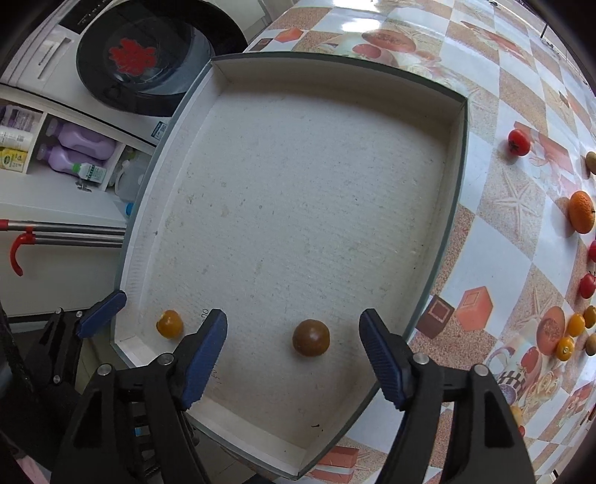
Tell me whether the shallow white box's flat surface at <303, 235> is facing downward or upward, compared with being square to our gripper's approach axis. Up.
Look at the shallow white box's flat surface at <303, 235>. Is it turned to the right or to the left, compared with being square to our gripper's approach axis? Left.
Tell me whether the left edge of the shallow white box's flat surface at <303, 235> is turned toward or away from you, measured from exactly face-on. Away.
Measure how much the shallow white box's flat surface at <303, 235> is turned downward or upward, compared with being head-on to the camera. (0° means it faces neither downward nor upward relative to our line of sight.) Up by 6 degrees.
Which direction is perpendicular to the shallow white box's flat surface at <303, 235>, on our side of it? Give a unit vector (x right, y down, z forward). [-0.25, -0.07, -0.97]
